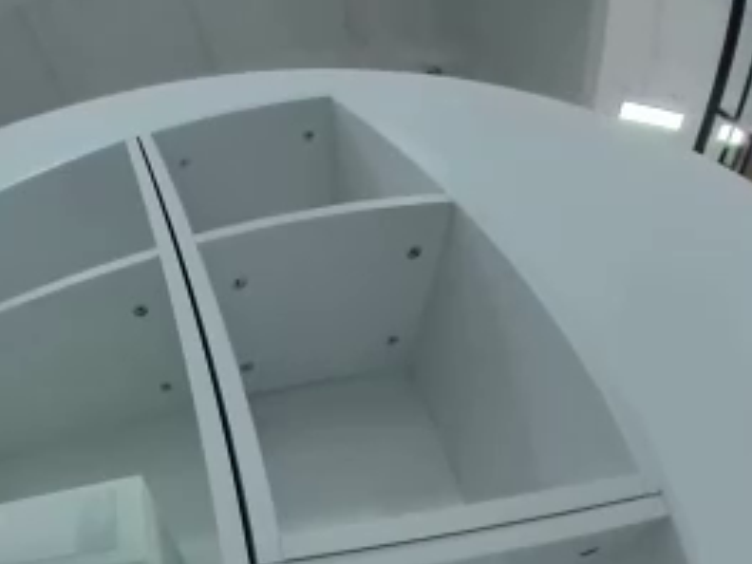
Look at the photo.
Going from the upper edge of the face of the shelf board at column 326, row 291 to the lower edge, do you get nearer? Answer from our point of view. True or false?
false

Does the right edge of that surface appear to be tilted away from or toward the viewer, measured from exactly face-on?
away

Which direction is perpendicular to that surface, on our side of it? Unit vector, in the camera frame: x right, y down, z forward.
[0.40, 0.60, -0.69]

